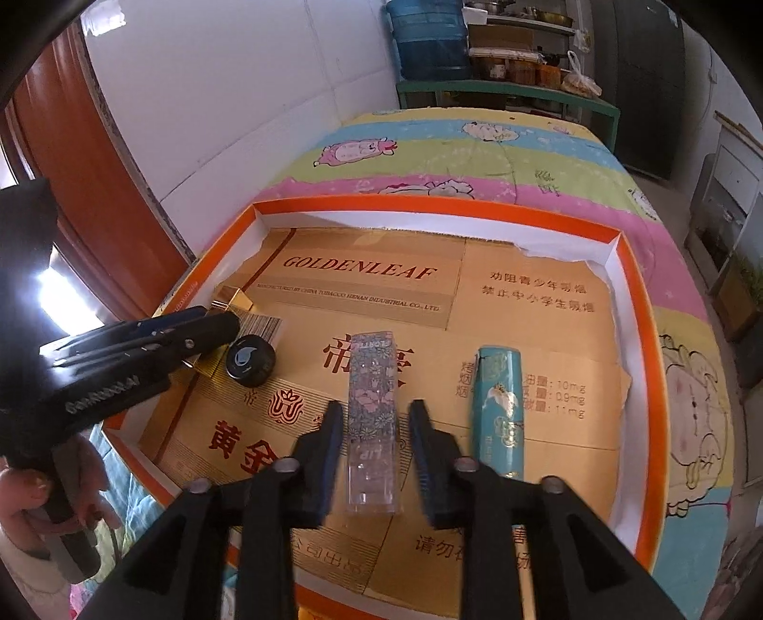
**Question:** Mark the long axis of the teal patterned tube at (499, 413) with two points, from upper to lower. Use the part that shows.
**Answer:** (497, 345) and (498, 481)

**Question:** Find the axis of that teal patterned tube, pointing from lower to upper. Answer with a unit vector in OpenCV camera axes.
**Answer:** (0.12, -0.83, 0.55)

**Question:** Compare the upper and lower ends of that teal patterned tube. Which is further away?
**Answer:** Upper.

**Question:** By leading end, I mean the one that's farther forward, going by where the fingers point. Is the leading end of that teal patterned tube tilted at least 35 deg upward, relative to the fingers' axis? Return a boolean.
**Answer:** True

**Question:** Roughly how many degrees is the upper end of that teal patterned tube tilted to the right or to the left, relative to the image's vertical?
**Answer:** 0 deg.

